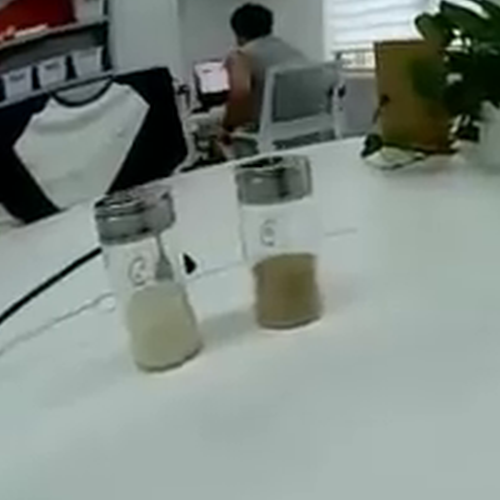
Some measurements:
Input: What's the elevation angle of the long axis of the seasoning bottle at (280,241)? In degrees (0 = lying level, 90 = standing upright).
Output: 89 deg
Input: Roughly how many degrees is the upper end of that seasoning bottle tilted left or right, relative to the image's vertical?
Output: left by 7 deg
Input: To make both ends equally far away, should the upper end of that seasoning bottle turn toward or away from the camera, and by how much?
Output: turn it away from the camera by 18 deg
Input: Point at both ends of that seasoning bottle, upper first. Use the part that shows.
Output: (271,155) and (291,328)
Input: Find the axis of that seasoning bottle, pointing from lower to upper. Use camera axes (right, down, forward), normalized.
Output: [-0.15, -0.94, -0.30]
